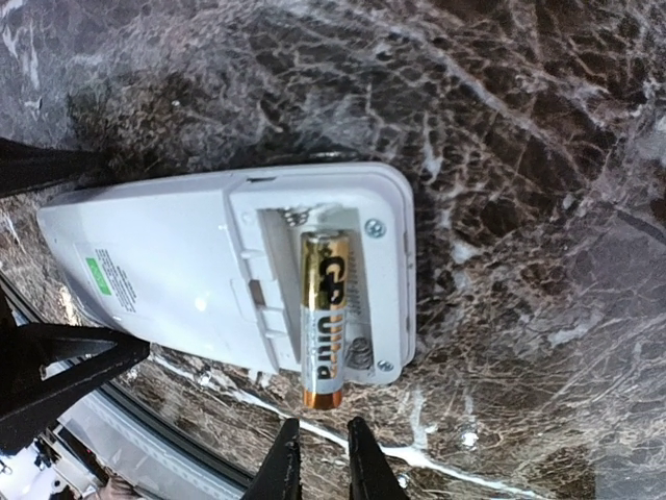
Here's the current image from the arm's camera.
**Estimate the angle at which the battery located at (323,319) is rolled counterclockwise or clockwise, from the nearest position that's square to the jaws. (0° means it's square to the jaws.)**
2° clockwise

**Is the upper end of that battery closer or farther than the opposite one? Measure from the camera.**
Closer

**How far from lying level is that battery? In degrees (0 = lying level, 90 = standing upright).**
13°

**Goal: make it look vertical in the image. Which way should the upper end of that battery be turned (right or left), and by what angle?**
Turn it 2° left

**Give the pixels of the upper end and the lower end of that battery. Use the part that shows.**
(326,230) and (321,409)

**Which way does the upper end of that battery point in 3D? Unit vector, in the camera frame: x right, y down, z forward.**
[0.03, -0.95, -0.30]

